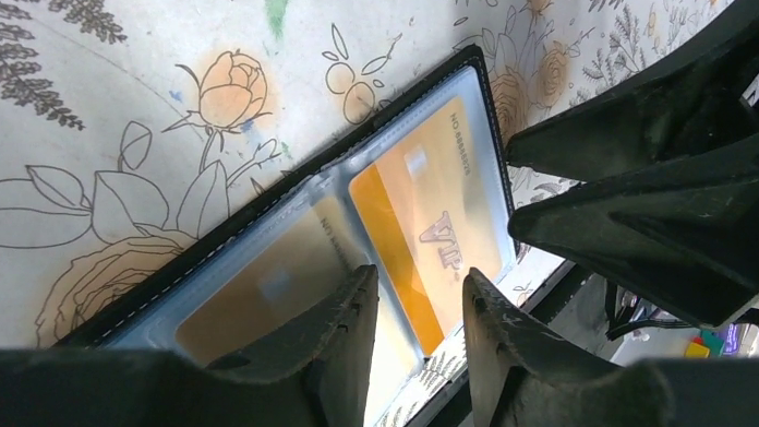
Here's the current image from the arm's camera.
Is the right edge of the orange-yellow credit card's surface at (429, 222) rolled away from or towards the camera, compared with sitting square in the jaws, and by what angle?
46 deg away
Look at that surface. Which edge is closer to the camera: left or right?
Left
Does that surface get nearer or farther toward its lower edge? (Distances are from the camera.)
Farther
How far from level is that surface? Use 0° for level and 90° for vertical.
1 deg
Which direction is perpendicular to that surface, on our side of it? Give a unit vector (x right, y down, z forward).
[0.65, 0.24, -0.72]
